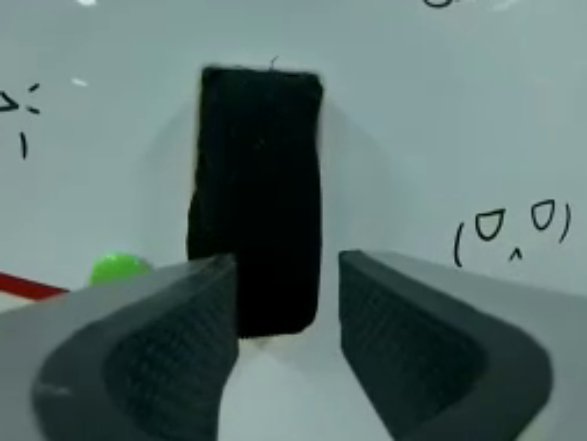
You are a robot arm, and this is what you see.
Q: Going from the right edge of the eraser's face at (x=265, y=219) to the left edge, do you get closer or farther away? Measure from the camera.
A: closer
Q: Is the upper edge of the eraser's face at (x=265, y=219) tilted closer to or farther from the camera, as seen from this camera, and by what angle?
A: closer by 11°
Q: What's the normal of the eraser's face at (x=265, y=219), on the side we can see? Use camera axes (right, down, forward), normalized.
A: [0.23, 0.19, -0.96]
